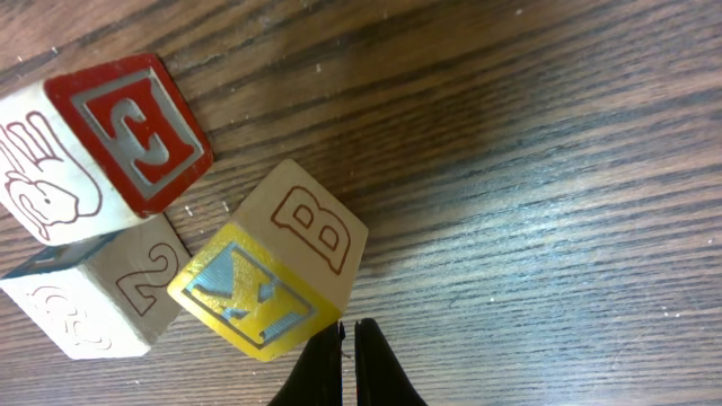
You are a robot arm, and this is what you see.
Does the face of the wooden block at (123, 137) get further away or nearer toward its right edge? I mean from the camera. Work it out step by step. Normal (right, down, forward): (0.92, -0.22, -0.33)
Result: Further away.
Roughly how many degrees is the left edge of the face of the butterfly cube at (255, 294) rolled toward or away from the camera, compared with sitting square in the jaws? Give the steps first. Normal (right, down, forward): (-0.11, 0.43, -0.90)
Line between the fingertips: (1.00, 0.01, 0.00)
Result: Away by 7 degrees.
